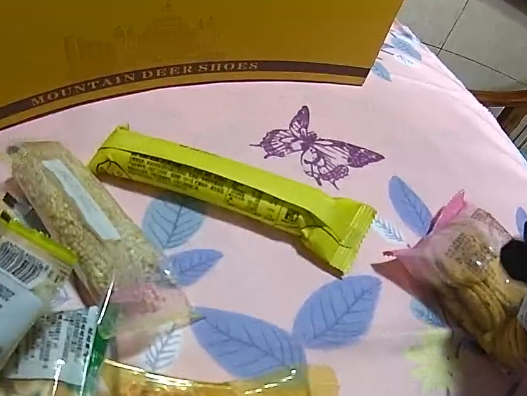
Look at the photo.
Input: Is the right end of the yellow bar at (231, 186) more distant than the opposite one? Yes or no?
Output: no
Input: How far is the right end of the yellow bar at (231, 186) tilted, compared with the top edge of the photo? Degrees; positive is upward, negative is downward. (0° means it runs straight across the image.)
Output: -21
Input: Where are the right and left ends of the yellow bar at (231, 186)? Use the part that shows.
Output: (361, 245) and (95, 144)
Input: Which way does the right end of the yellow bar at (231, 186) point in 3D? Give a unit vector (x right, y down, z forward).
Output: (0.91, 0.40, -0.09)
